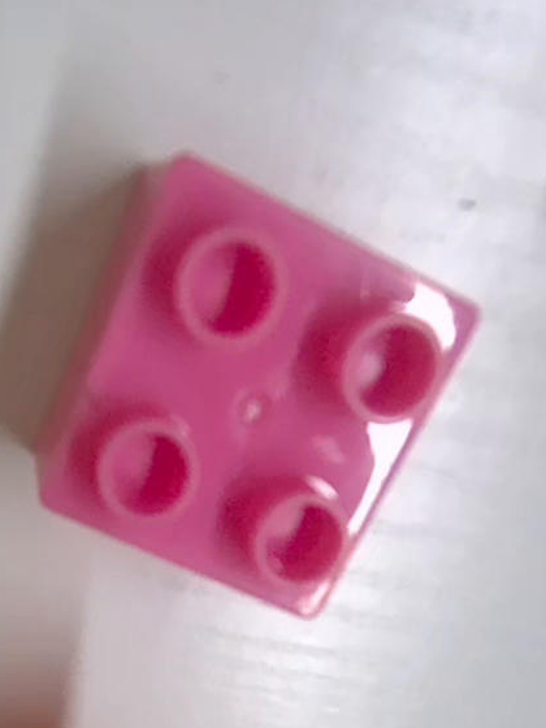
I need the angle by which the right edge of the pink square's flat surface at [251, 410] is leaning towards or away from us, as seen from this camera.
12° away
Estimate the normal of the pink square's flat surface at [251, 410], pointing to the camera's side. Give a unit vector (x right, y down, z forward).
[0.22, 0.12, -0.97]
